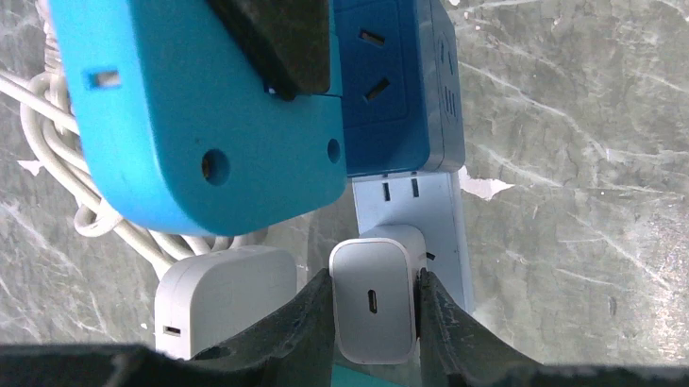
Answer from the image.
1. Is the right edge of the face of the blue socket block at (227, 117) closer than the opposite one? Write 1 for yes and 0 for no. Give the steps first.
Normal (right, down, forward): [0.87, 0.02, -0.49]
Result: 0
